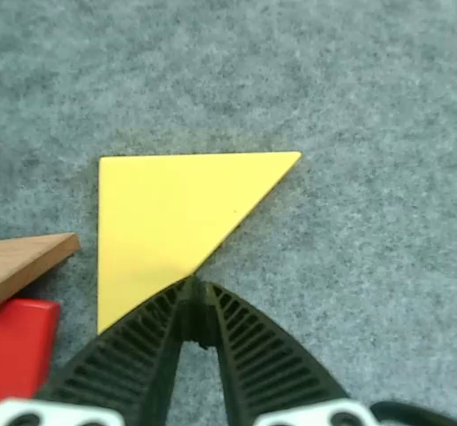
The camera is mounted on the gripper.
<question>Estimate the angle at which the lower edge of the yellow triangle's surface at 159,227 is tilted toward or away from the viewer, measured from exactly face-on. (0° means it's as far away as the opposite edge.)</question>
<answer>toward by 7 degrees</answer>
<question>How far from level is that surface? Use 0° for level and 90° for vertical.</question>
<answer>3 degrees</answer>
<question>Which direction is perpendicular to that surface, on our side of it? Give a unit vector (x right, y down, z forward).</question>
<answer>[-0.01, -0.16, -0.99]</answer>
